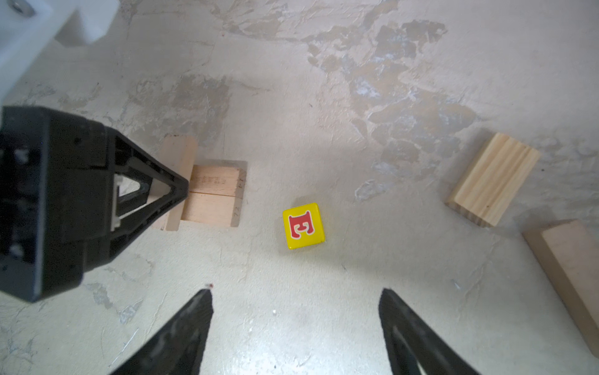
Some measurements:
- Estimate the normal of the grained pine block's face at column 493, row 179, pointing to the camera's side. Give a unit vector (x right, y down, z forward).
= x=-0.20, y=-0.21, z=-0.96
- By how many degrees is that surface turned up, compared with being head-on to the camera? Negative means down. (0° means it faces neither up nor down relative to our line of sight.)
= 16
